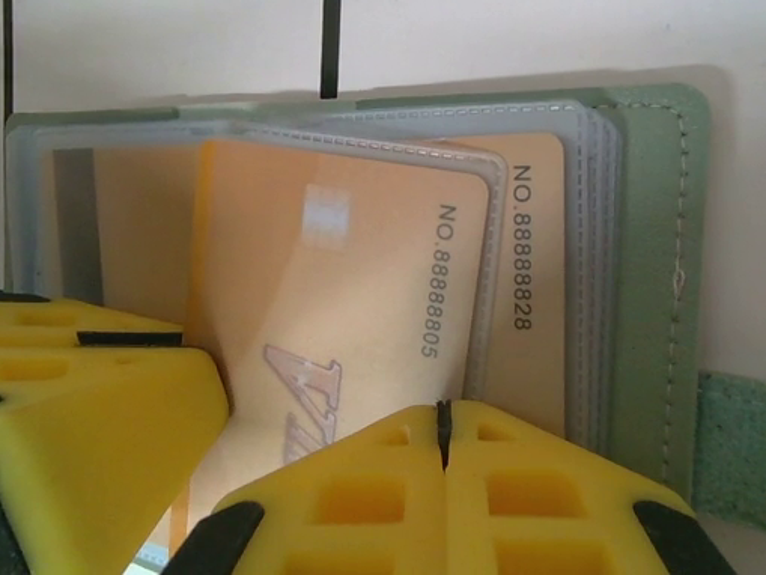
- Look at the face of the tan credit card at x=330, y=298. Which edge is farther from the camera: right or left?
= left
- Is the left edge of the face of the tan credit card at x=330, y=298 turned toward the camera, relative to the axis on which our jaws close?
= no
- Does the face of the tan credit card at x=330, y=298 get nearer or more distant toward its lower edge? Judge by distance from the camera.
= more distant
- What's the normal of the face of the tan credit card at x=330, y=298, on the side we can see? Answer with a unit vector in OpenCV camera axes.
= (-0.46, 0.14, -0.88)
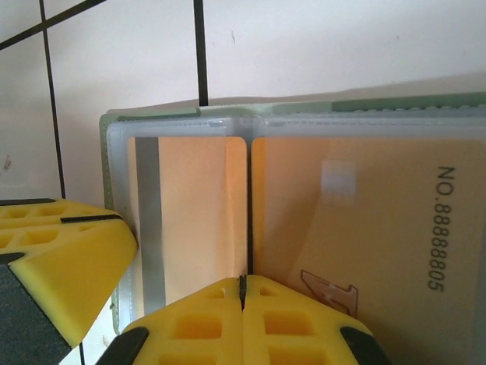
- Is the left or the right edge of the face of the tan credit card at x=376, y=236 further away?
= left
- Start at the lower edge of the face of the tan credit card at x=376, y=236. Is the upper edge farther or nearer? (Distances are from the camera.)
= nearer
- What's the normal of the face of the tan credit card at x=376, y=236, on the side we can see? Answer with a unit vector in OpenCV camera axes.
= (-0.62, 0.11, -0.78)
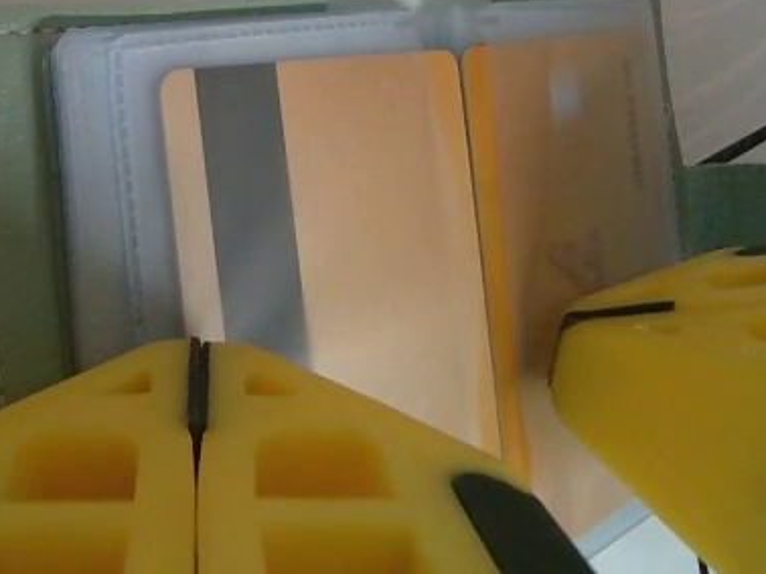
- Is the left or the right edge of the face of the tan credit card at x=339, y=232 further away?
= right
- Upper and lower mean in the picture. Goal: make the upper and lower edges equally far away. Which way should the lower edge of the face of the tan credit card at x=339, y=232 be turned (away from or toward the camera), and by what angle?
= turn it toward the camera by 5°
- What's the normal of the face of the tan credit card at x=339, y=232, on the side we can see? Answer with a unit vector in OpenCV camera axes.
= (0.72, 0.11, -0.68)
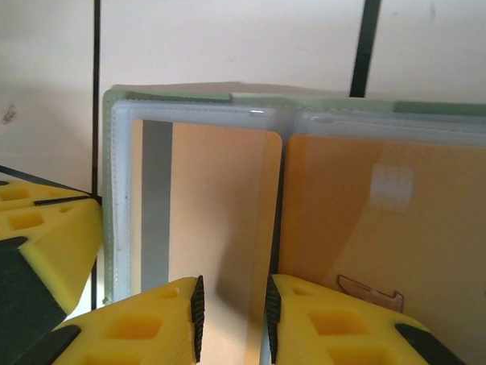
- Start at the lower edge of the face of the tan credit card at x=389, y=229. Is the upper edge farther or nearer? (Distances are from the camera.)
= nearer
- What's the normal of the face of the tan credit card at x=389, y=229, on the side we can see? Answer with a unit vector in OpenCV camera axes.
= (-0.46, 0.15, -0.87)
